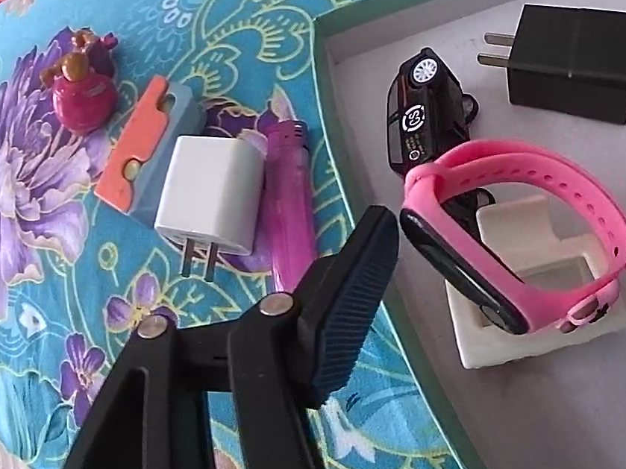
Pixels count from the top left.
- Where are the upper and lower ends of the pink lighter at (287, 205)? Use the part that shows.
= (287, 118) and (292, 291)
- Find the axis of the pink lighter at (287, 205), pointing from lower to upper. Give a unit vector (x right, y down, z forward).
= x=-0.04, y=-0.95, z=0.31
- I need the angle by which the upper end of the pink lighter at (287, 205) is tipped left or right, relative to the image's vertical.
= 2 degrees left.
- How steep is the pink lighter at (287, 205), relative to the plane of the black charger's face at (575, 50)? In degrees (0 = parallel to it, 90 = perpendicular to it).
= 4 degrees.
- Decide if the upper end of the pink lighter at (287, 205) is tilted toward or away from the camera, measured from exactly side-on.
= Away.
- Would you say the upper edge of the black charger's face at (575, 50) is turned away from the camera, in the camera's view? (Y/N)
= Y
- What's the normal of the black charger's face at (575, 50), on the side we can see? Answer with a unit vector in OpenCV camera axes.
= x=-0.45, y=-0.32, z=-0.83
